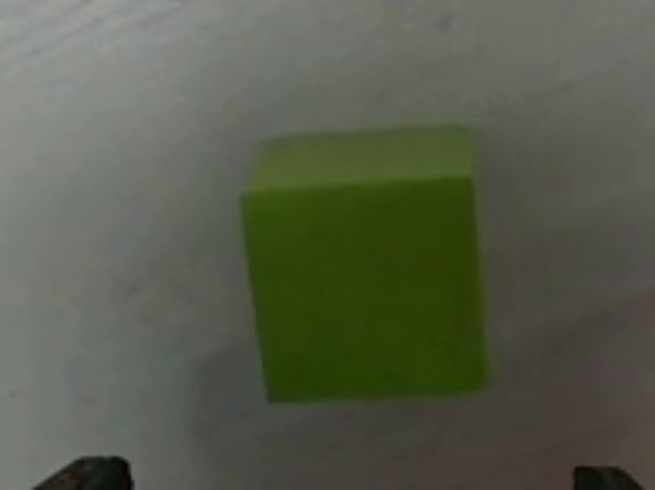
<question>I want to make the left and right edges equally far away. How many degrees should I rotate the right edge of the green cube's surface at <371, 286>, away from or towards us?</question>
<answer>Turn it 3 degrees away from us.</answer>
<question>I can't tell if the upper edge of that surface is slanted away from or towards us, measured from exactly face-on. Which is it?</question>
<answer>Towards us.</answer>
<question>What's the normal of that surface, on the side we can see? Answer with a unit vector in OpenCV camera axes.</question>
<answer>x=-0.09, y=0.31, z=-0.95</answer>
